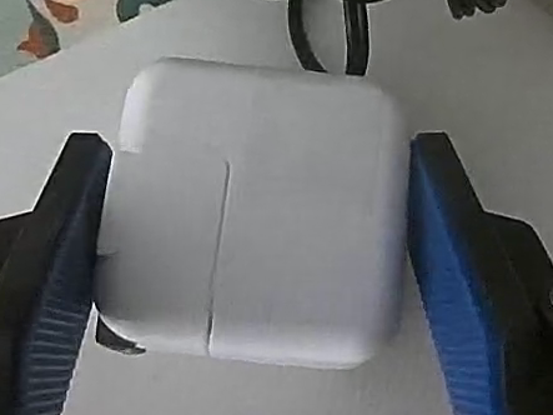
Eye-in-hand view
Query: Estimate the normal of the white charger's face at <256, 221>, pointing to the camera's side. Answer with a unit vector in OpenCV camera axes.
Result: x=0.02, y=-0.25, z=-0.97
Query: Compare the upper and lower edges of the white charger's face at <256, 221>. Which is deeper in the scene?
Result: upper
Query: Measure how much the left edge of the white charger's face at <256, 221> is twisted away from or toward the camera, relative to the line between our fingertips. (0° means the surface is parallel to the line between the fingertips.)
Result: away by 1°
